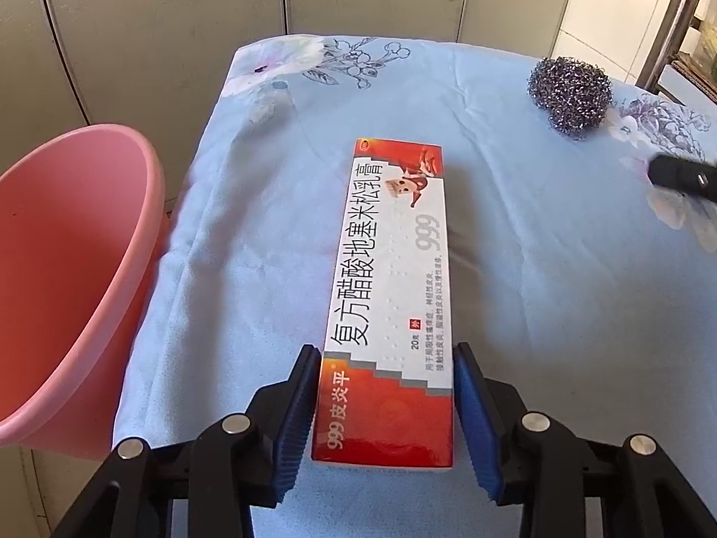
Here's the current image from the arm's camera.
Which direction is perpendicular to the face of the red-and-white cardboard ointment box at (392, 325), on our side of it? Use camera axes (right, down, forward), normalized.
x=-0.01, y=-0.54, z=-0.84
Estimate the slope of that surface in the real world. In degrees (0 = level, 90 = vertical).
2 degrees
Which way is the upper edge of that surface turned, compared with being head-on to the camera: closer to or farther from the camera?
farther from the camera
